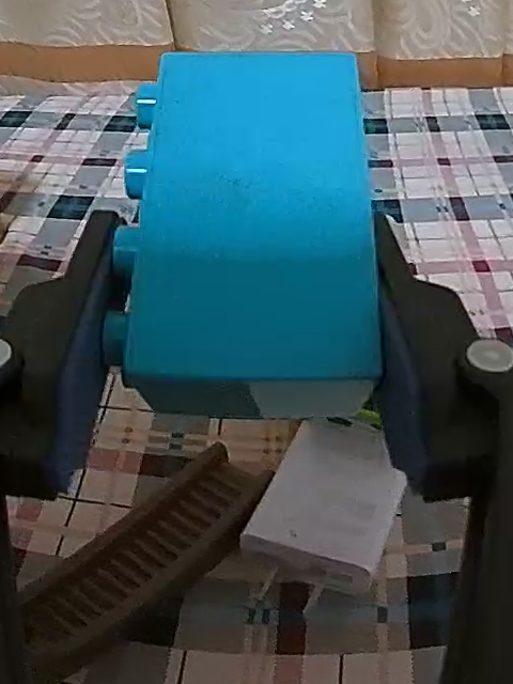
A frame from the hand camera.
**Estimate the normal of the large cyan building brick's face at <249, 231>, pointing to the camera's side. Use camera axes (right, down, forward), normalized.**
(-0.01, -0.29, -0.96)

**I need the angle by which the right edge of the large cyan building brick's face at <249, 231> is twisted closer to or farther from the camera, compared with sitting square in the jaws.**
3° closer to the camera

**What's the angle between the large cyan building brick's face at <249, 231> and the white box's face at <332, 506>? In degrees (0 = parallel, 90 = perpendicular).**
28°

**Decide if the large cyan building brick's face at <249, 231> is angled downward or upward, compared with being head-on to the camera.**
upward

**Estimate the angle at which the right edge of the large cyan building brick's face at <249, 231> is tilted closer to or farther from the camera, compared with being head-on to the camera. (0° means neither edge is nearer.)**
2° closer to the camera

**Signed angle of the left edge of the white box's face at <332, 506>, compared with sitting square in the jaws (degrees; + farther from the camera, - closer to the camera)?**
4

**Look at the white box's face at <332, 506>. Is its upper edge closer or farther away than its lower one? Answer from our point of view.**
farther away

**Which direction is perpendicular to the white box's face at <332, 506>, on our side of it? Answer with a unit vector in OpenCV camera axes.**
(-0.04, -0.71, -0.70)

